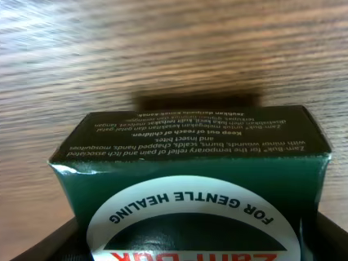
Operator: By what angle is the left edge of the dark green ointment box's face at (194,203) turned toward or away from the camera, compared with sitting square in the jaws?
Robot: Away from the camera by 1 deg
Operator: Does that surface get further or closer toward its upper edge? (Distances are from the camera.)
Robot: Closer
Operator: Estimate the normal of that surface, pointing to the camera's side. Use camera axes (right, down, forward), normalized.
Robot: [-0.14, 0.46, -0.88]
